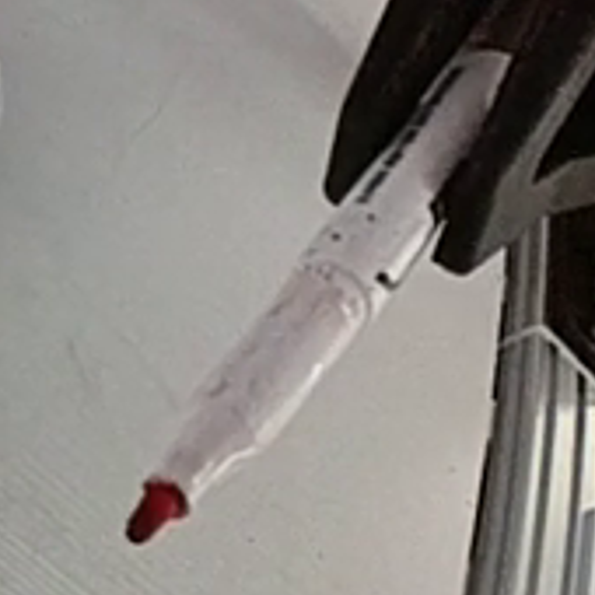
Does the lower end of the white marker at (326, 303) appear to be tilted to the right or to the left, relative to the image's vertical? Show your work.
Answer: Ends: lower (136, 542); upper (499, 50)
Result: Left.
